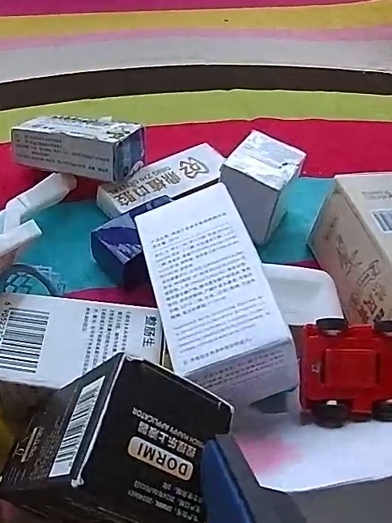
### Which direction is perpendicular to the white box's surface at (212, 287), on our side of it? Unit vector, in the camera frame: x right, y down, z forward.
x=-0.27, y=-0.61, z=-0.75

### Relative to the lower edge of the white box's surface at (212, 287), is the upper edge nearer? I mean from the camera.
Nope

